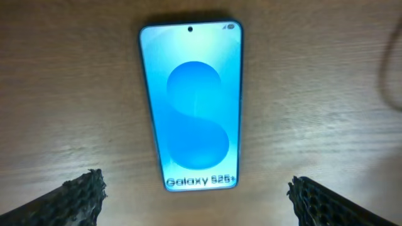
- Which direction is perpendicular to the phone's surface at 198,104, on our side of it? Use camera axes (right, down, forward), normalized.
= (0.03, 0.41, -0.91)
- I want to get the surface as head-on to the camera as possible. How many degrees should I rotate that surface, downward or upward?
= turn it 22° up
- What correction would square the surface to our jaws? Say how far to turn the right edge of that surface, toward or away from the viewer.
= turn it 2° toward the viewer
